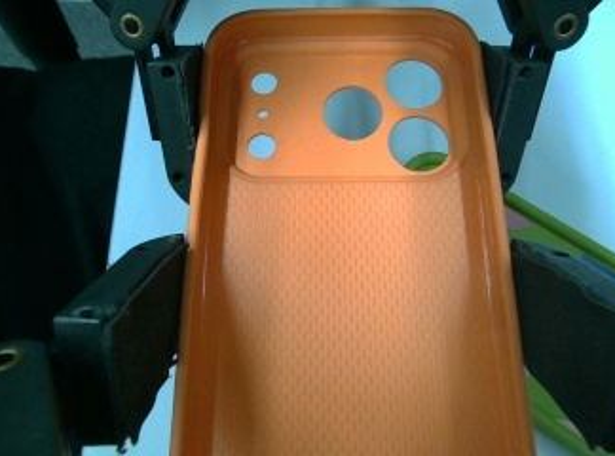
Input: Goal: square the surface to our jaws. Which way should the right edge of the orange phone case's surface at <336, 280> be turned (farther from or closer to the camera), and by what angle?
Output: turn it farther from the camera by 2°
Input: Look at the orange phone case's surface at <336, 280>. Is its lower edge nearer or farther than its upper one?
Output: nearer
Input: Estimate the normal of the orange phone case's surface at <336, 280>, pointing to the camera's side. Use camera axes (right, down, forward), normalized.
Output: x=-0.02, y=-0.27, z=-0.96
